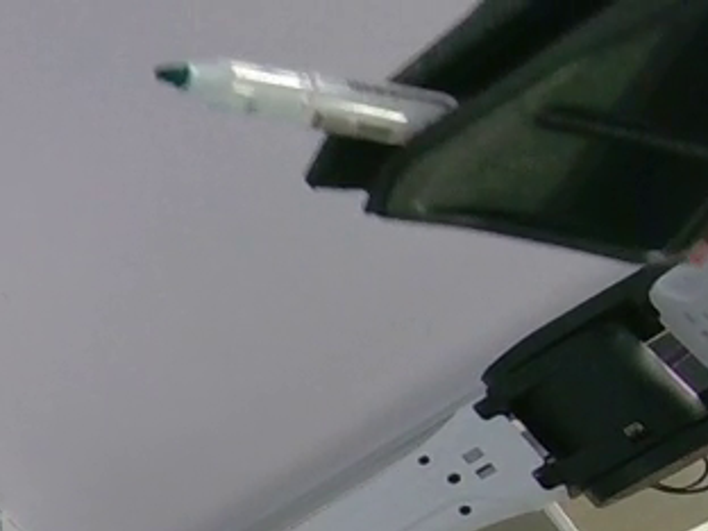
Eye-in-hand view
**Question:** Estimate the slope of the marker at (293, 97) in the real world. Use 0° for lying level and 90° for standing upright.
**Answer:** 31°.

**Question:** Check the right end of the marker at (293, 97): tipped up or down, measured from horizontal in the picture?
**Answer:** Down.

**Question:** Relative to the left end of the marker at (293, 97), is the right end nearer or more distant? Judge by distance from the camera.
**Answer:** More distant.

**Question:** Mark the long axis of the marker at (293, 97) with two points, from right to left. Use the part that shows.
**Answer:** (446, 123) and (154, 73)

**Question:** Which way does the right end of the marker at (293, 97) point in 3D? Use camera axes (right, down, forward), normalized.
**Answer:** (0.60, 0.10, 0.79)

